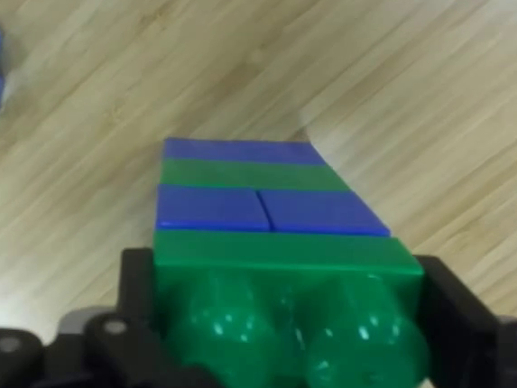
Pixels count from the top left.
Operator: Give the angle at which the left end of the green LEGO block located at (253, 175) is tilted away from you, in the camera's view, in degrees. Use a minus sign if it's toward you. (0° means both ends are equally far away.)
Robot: -3
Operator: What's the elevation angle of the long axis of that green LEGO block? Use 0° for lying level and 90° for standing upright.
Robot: 3°
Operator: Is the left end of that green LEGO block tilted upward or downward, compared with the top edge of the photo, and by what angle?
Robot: up by 2°
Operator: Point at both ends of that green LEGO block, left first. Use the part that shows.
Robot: (160, 172) and (350, 179)
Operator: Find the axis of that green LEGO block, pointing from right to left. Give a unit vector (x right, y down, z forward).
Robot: x=-1.00, y=-0.04, z=-0.07
